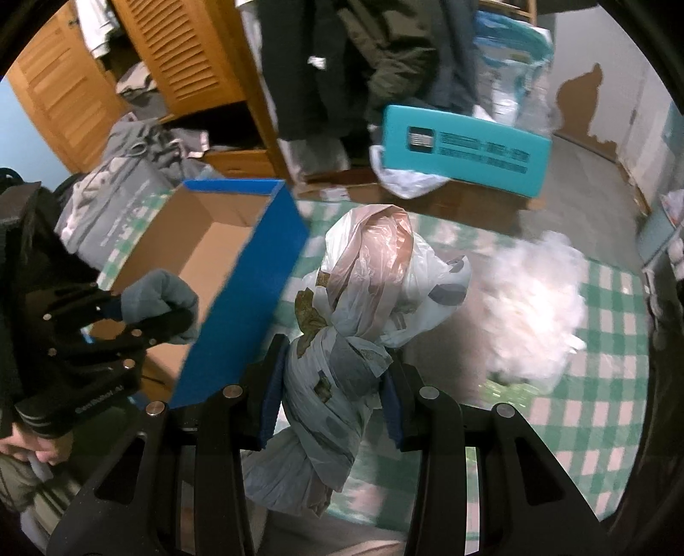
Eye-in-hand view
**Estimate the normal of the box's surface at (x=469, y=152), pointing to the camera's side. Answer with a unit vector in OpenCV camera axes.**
x=-0.31, y=0.65, z=-0.69

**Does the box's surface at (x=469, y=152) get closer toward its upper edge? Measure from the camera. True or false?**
True.

